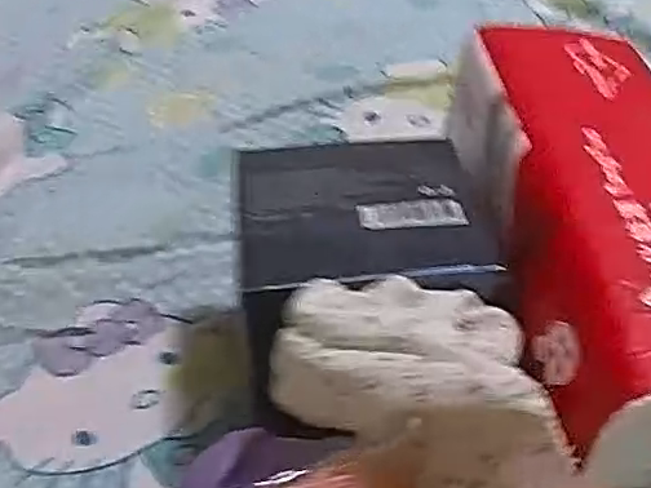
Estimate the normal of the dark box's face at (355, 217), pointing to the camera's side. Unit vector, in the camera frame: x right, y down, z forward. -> x=0.00, y=-0.78, z=-0.63
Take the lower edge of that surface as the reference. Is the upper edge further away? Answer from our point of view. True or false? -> true
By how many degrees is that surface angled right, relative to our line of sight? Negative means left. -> 3
